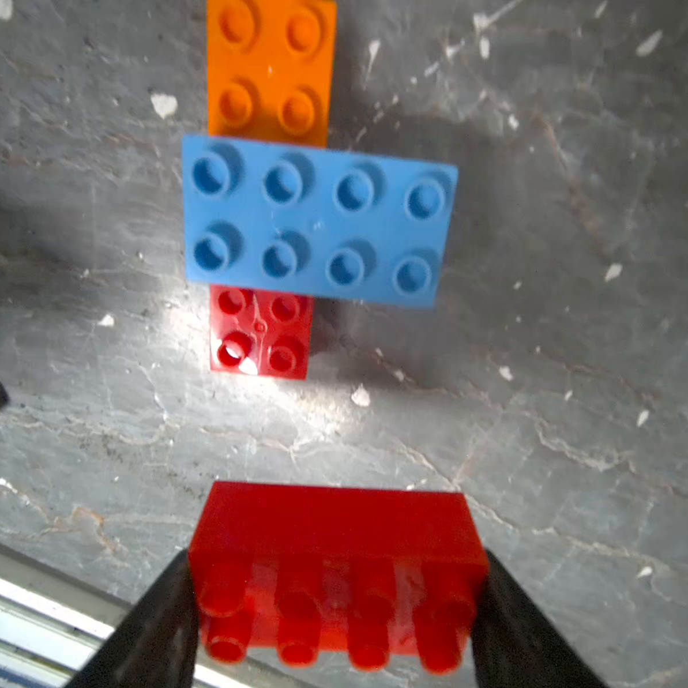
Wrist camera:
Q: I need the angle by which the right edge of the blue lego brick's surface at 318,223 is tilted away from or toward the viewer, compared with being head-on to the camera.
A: 4° toward
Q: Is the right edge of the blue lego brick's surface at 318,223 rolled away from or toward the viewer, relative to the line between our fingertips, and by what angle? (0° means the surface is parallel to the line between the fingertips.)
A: 1° toward
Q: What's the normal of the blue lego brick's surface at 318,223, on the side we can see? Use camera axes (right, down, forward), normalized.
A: x=-0.01, y=0.34, z=-0.94
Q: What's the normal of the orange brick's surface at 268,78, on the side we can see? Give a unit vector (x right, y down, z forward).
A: x=0.01, y=0.28, z=-0.96
